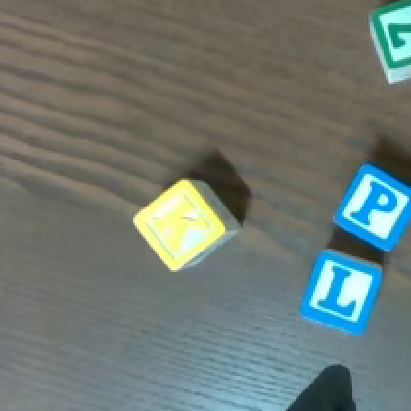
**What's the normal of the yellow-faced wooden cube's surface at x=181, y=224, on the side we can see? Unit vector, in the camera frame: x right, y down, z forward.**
x=-0.26, y=-0.02, z=-0.97

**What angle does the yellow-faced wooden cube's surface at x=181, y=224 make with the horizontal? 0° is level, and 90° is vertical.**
1°

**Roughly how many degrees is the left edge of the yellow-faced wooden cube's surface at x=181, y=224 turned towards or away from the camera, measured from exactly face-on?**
17° away

